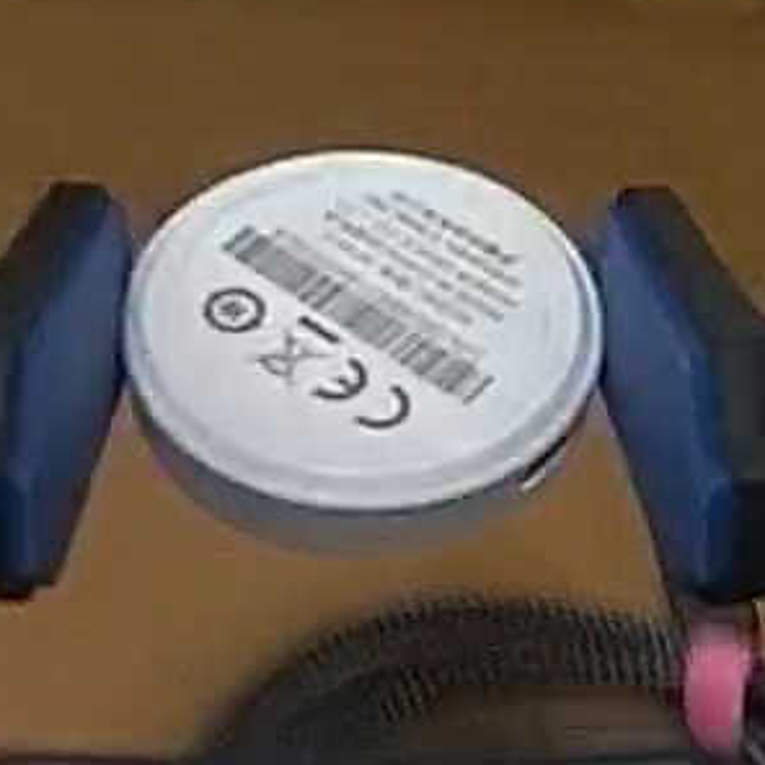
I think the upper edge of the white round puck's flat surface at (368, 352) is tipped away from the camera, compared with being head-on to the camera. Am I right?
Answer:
Yes
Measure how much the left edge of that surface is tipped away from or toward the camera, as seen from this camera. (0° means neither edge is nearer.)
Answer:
0°
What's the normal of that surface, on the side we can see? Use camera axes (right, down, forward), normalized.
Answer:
[0.00, -0.64, -0.77]
